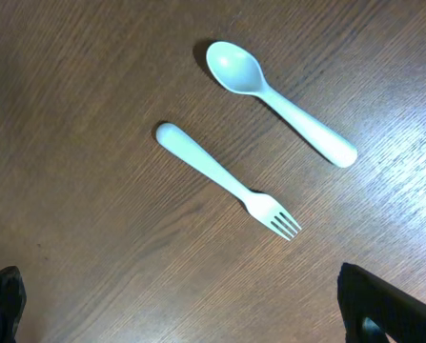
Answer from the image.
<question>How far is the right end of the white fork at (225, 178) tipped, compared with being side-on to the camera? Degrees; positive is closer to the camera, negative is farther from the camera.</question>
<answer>-16</answer>
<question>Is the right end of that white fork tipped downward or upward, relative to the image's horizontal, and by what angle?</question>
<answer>down by 37 degrees</answer>
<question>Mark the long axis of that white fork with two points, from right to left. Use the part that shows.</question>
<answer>(297, 233) and (158, 128)</answer>
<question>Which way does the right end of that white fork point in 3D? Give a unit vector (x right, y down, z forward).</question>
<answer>(0.78, 0.59, 0.22)</answer>
